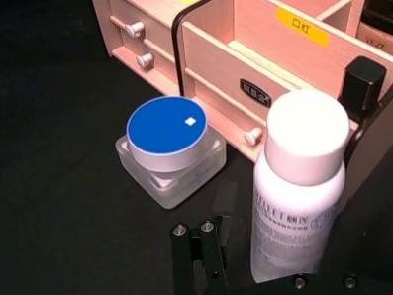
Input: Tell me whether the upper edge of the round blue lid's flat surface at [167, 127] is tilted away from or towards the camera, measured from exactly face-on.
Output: away
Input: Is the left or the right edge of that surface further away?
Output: left
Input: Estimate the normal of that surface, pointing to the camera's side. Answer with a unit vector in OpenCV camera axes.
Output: x=-0.13, y=-0.63, z=-0.76
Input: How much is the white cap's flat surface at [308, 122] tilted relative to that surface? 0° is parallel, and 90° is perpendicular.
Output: 9°
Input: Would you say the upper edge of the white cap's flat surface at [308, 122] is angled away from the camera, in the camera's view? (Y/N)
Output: Y
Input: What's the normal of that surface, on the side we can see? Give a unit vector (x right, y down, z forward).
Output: x=-0.09, y=-0.50, z=-0.86
